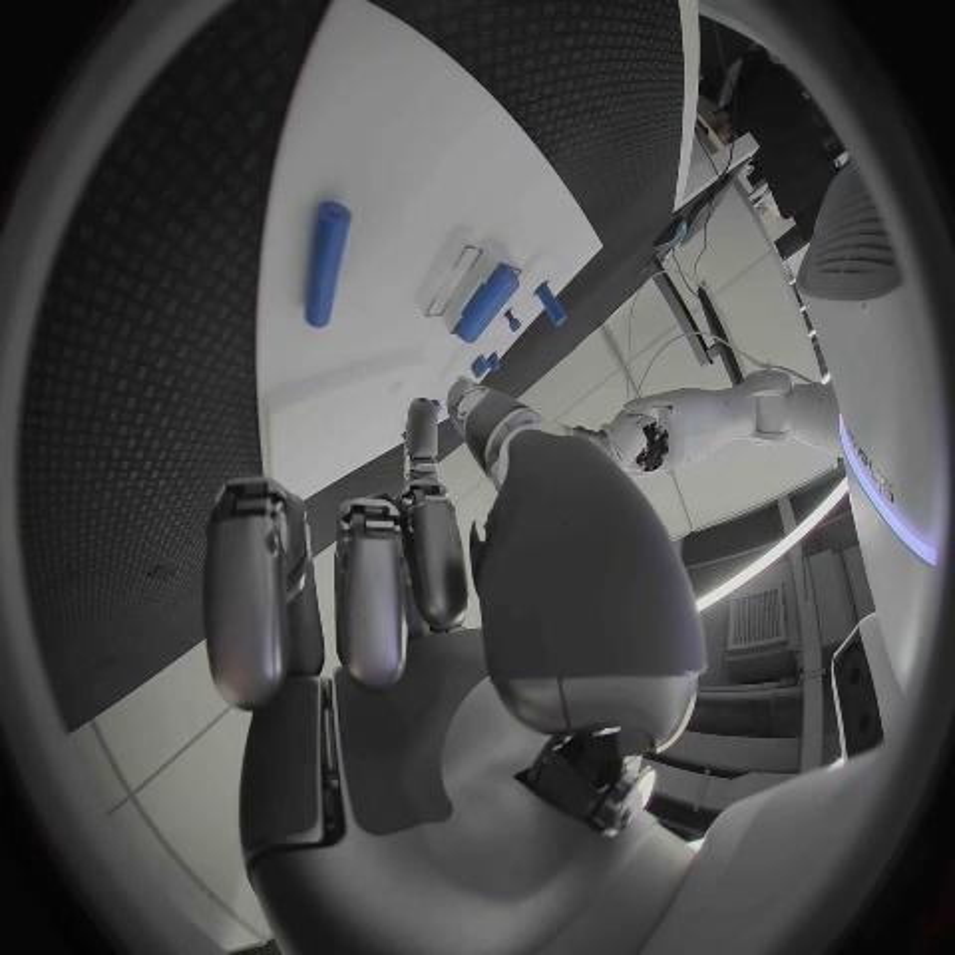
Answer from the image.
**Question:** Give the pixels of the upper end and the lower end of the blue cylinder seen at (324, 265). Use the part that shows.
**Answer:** (336, 203) and (315, 327)

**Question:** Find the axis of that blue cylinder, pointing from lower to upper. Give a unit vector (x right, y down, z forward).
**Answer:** (0.54, -0.37, -0.75)

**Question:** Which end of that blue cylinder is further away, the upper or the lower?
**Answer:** Lower.

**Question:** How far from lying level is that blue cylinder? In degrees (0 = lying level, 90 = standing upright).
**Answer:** 0°.

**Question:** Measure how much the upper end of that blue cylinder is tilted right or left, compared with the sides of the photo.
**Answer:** 10° right.

